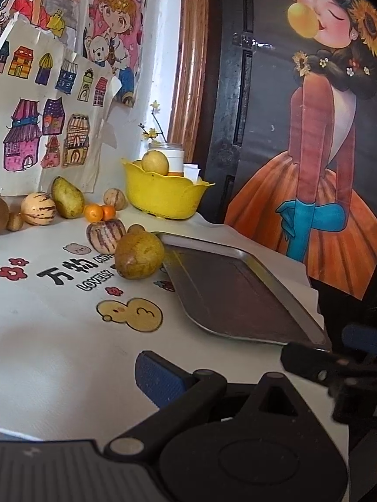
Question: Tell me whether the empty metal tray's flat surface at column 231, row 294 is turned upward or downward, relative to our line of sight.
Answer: upward

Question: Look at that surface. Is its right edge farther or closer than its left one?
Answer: farther

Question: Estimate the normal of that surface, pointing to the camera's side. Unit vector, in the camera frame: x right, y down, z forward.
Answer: (0.28, -0.92, -0.28)

